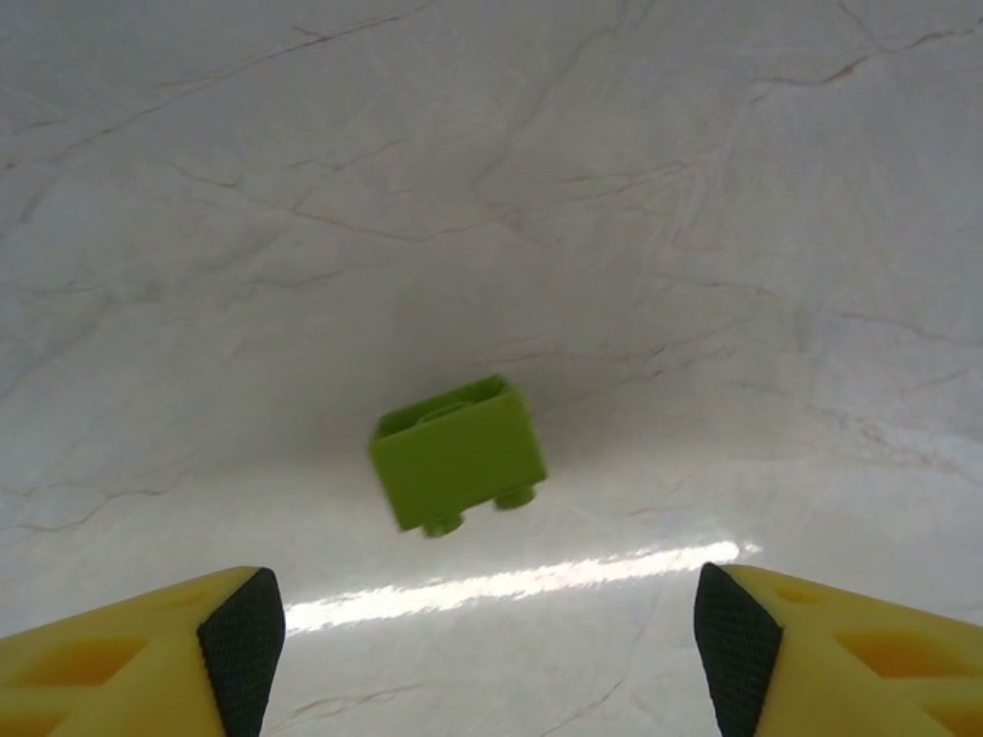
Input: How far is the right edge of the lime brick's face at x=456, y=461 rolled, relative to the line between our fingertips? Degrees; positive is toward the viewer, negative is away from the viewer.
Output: -2
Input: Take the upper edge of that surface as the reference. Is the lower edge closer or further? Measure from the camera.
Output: further
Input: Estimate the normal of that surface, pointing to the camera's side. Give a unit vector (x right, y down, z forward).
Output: x=0.06, y=0.09, z=-0.99
